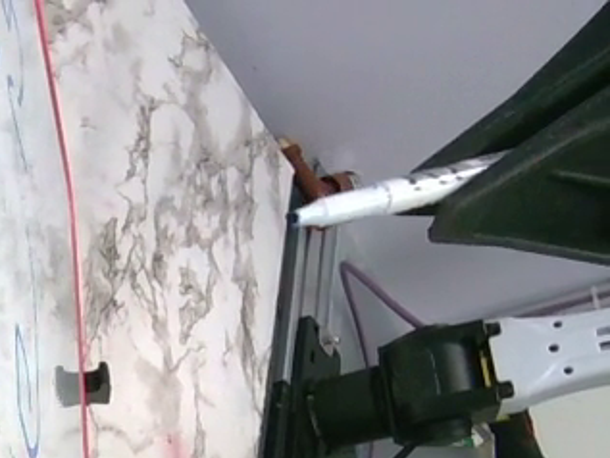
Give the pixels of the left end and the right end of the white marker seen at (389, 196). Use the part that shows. (290, 222) and (502, 165)
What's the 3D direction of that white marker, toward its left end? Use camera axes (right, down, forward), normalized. x=-0.81, y=0.18, z=-0.55
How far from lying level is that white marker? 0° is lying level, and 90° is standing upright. 37°
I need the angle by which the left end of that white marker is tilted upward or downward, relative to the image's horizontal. 15° down
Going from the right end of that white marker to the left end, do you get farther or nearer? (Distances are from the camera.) nearer
